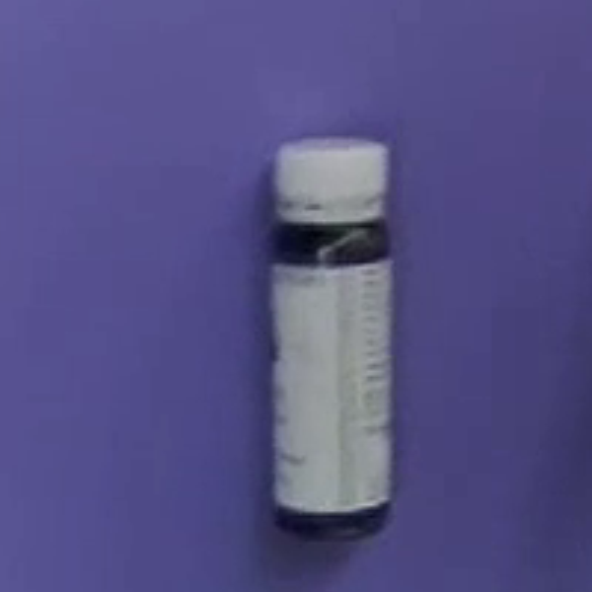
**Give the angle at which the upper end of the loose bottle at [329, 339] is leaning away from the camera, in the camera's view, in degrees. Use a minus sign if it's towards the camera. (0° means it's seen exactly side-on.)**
-8

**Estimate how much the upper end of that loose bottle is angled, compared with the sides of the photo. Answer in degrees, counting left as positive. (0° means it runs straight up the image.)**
0

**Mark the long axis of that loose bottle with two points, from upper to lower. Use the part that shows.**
[329, 137] and [329, 534]

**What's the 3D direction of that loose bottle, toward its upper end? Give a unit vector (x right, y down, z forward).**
[-0.01, -0.99, -0.12]

